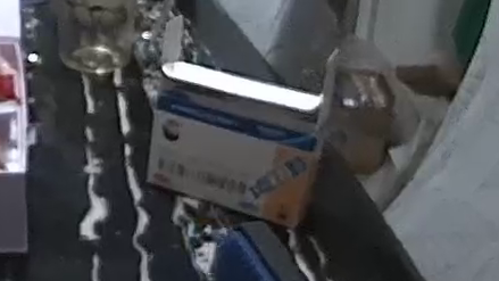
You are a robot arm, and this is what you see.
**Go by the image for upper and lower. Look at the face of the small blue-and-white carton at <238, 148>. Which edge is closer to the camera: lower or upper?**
The upper edge

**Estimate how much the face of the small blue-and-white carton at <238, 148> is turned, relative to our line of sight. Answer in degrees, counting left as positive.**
21

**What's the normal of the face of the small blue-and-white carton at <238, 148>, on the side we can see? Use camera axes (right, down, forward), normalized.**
(-0.32, 0.35, -0.88)

